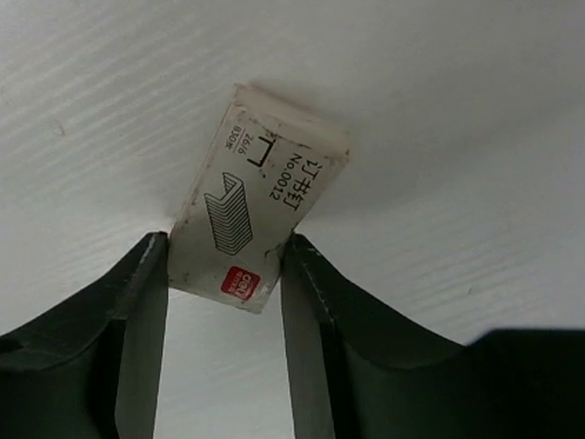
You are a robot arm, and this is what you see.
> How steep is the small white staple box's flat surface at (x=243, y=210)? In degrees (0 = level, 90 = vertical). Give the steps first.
Normal (right, down, forward): (0.06, 0.45, -0.89)
Up: (0.09, 0.46, -0.88)
Result: 2°
